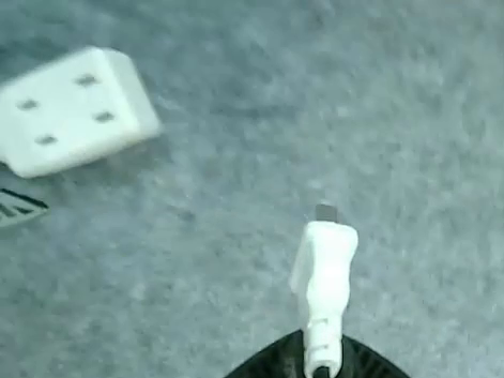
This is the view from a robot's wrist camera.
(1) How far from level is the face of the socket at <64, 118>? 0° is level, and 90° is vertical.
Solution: 4 degrees
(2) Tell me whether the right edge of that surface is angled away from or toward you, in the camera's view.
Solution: toward
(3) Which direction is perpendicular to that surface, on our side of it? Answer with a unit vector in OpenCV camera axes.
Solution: (-0.23, 0.13, -0.96)
